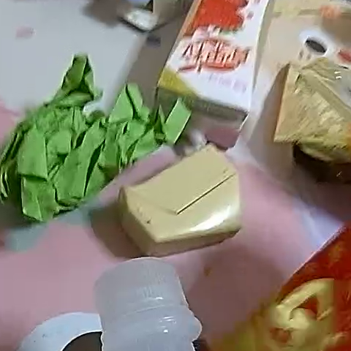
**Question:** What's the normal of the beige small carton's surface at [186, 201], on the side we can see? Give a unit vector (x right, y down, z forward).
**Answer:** (0.26, -0.43, -0.86)

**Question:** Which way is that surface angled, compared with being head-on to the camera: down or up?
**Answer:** up

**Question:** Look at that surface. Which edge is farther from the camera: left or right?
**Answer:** right

